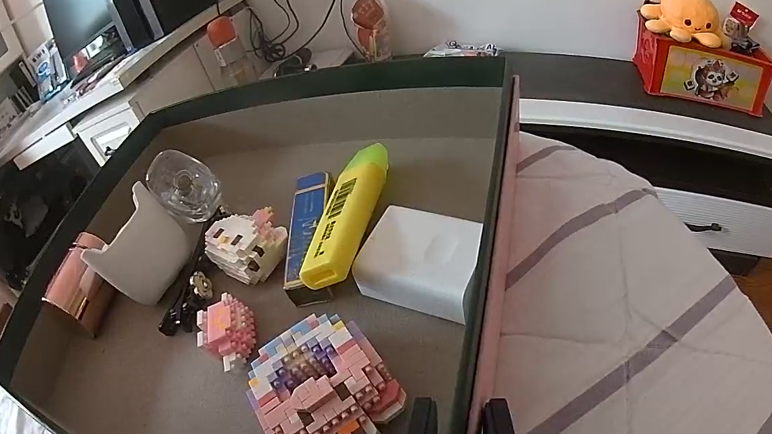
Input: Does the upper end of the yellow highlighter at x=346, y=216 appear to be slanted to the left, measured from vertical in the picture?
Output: no
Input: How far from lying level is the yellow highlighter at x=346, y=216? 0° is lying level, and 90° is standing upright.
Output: 6 degrees
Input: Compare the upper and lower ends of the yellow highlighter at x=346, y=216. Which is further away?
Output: upper
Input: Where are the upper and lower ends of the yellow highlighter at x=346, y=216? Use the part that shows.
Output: x=379, y=143 and x=316, y=291
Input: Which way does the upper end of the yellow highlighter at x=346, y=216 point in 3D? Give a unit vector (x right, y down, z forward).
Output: (0.20, -0.62, 0.76)
